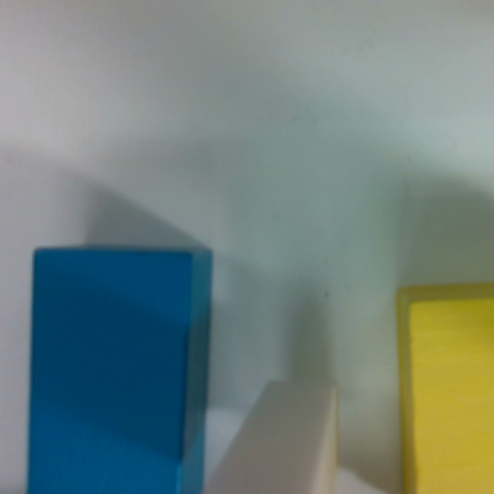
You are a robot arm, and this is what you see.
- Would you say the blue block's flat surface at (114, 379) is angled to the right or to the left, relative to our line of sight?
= Left
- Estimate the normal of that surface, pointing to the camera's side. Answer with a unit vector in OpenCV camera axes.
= x=-0.12, y=0.04, z=-0.99
